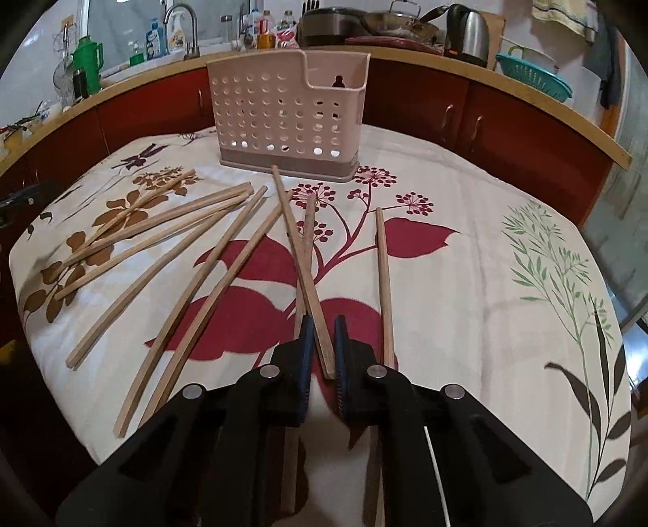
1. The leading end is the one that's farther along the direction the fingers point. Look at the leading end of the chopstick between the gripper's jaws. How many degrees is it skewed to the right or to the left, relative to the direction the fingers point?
17° to the left
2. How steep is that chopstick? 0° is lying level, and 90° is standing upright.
3°
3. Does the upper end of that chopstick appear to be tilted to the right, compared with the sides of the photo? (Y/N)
N
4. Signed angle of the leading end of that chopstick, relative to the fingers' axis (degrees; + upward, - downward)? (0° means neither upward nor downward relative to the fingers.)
29
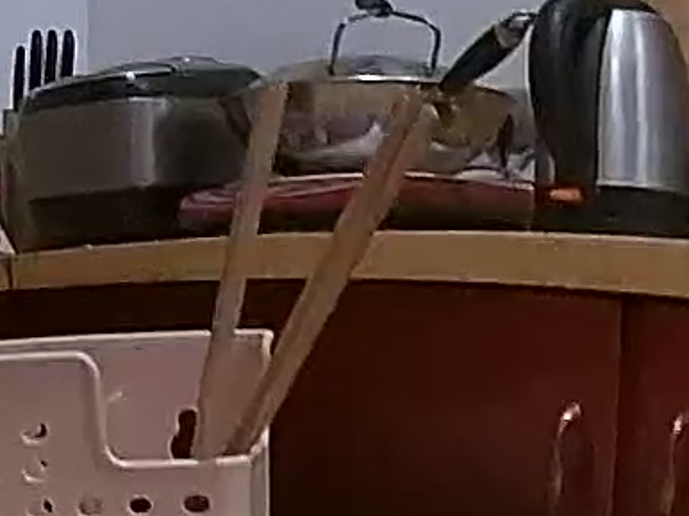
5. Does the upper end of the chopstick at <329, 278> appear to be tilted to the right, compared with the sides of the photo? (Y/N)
Y
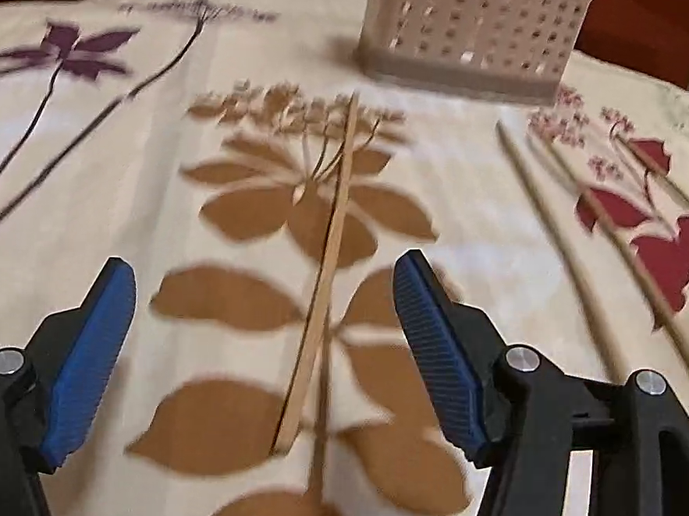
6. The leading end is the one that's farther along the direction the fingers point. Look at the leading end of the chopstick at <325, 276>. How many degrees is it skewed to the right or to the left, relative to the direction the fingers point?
15° to the right
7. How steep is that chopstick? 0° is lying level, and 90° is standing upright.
0°
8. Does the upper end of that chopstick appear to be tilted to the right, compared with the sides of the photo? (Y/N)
Y
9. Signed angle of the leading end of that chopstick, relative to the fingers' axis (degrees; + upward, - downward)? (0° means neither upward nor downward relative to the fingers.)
18
